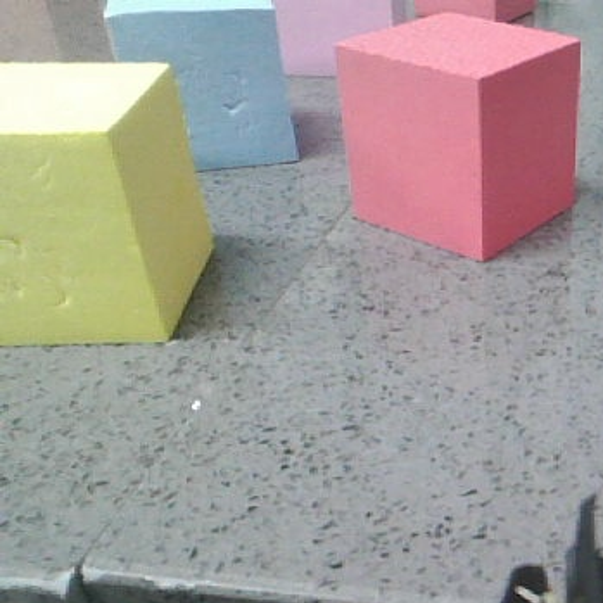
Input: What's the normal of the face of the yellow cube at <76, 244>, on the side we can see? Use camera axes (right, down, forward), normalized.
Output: (-0.13, 0.50, -0.86)
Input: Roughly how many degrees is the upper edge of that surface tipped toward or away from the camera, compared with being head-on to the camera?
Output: 28° toward
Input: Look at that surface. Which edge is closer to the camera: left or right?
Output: Right
